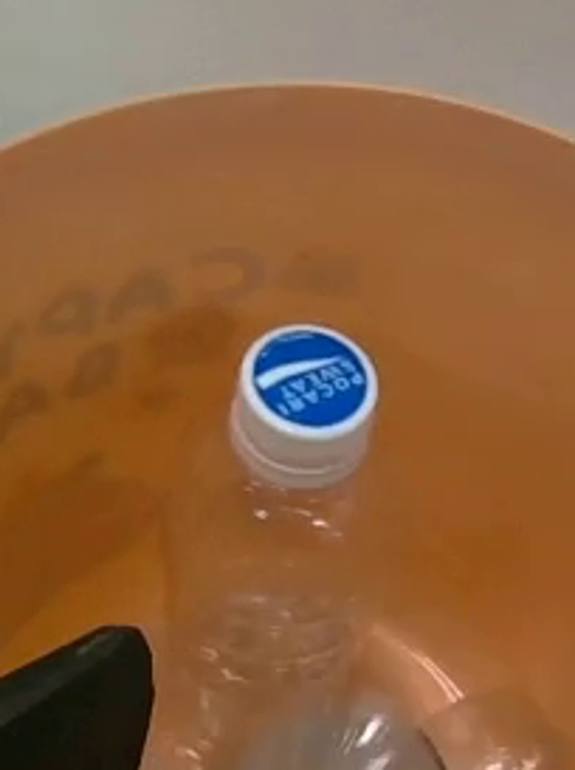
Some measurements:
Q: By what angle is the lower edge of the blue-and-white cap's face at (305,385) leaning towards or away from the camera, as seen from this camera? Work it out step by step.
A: Normal (right, down, forward): [0.12, -0.51, -0.85]
Result: 31 degrees towards
